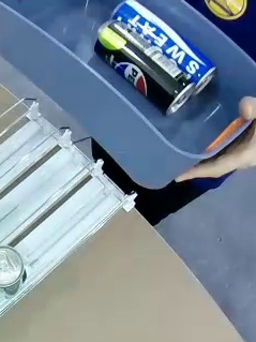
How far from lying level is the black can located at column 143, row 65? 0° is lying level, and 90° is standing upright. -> 0°.
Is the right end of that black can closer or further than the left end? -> Closer.
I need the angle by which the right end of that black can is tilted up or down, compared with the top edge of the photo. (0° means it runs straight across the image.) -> Down by 40°.
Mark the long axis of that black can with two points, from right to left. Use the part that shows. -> column 185, row 102 and column 99, row 30
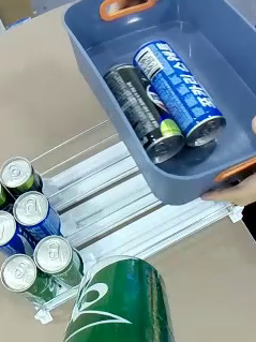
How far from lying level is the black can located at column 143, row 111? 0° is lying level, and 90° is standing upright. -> 1°.
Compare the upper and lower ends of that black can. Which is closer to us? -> Lower.
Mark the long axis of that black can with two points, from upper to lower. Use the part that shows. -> column 114, row 67 and column 172, row 157
